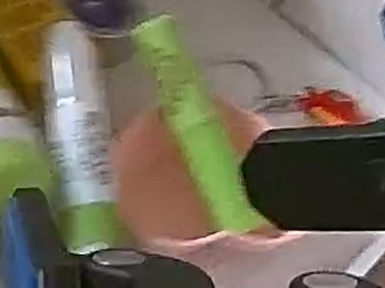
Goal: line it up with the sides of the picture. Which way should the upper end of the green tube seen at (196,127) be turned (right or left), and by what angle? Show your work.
Ends: upper (149,17); lower (241,237)
Result: turn it right by 23°
